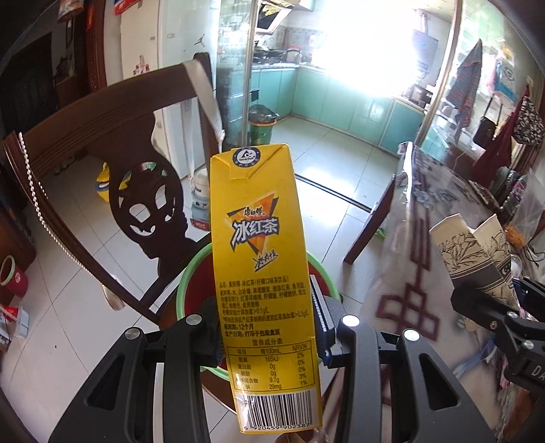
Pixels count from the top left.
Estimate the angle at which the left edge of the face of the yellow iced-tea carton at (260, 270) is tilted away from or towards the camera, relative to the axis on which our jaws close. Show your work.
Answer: Normal (right, down, forward): (-0.04, -0.25, -0.97)
Line between the fingertips: (1.00, 0.01, 0.01)
Result: Away by 3 degrees.
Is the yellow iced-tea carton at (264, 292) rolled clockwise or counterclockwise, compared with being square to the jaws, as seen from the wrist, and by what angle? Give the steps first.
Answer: Ends: upper (253, 146); lower (281, 433)
Axis, lower to upper (right, down, forward): (-0.09, -0.96, 0.26)
Fingers: (-0.01, -0.23, 0.97)
Result: Counterclockwise by 6 degrees.
